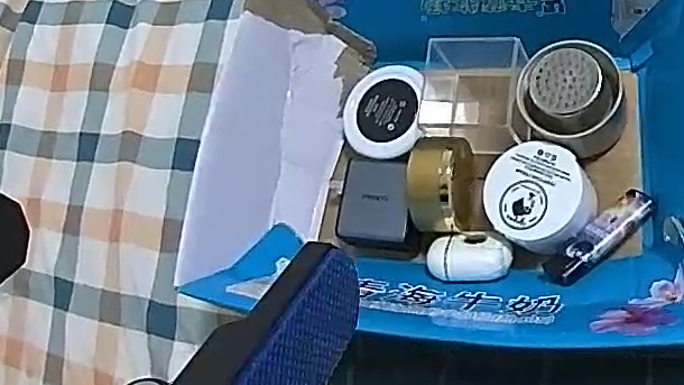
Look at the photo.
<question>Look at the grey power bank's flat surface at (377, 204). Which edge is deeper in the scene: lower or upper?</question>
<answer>the upper edge</answer>
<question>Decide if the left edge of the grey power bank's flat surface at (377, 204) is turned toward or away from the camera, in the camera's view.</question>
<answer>away from the camera</answer>
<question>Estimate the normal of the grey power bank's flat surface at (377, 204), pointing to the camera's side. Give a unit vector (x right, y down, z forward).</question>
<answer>[-0.42, -0.30, -0.86]</answer>
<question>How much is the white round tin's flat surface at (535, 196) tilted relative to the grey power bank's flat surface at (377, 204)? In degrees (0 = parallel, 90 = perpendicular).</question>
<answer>10°</answer>
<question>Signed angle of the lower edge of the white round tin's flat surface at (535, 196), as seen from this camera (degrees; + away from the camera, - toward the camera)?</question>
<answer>-19</answer>
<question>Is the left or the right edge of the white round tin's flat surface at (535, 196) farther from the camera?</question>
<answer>the left edge</answer>
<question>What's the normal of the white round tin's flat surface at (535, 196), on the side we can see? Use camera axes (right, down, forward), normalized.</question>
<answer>[-0.56, -0.32, -0.76]</answer>
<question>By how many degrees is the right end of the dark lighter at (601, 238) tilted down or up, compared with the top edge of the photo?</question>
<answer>39° up</answer>
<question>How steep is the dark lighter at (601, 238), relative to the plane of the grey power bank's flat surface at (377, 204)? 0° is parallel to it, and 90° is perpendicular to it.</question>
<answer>12°</answer>
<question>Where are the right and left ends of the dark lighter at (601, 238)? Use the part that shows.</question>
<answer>(651, 197) and (551, 279)</answer>
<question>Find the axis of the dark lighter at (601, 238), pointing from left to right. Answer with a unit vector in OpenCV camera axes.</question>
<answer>[0.83, -0.56, 0.03]</answer>
